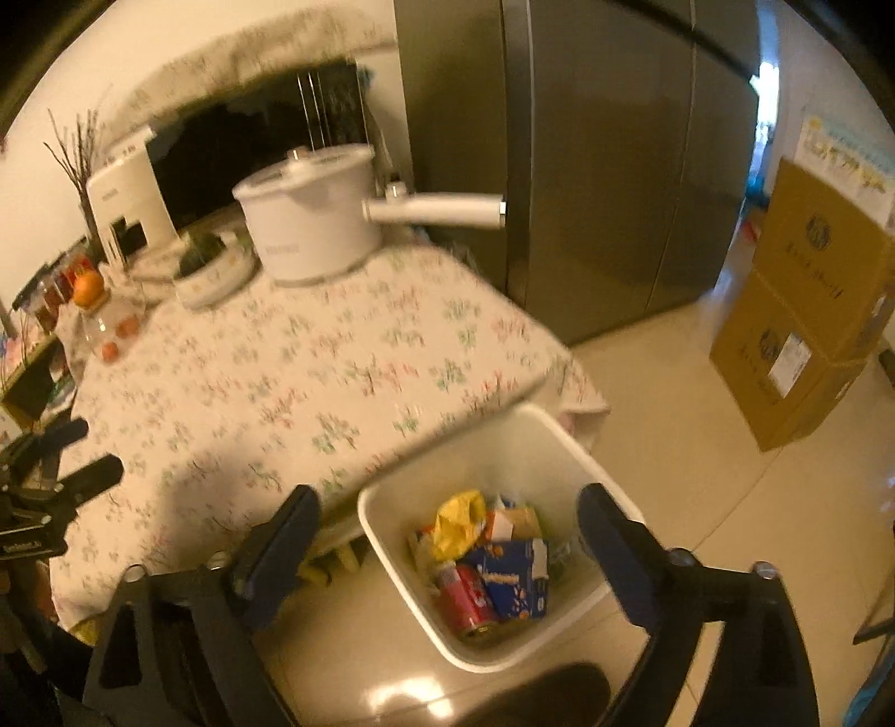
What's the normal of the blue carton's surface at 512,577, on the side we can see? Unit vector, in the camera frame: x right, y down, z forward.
(-0.85, -0.34, -0.40)
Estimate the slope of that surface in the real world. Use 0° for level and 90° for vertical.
54 degrees
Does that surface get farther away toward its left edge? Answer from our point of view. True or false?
true
